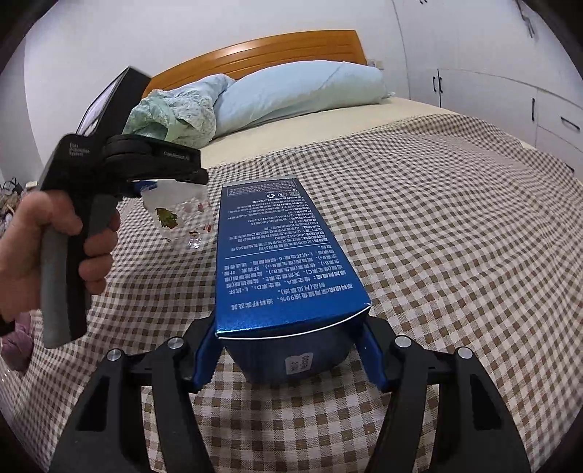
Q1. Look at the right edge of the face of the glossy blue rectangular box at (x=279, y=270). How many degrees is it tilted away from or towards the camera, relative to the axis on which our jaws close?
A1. 2° towards the camera

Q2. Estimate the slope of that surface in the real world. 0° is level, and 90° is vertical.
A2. 10°

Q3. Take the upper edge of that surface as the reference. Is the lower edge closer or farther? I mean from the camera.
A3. Closer

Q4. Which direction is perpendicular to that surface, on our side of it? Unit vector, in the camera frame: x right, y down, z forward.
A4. x=-0.02, y=-0.80, z=-0.60

